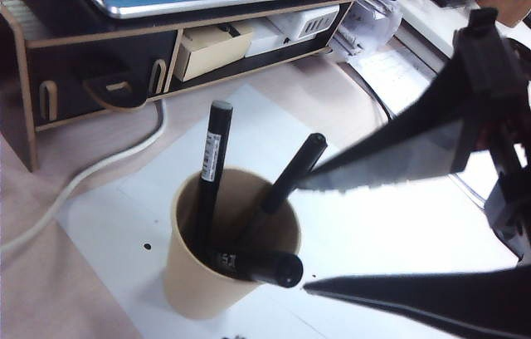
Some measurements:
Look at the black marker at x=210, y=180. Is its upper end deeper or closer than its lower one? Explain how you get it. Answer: Ends: upper x=223, y=101; lower x=196, y=259
Axis, lower to upper (right, down, forward): (0.22, -0.89, -0.41)
Result: closer
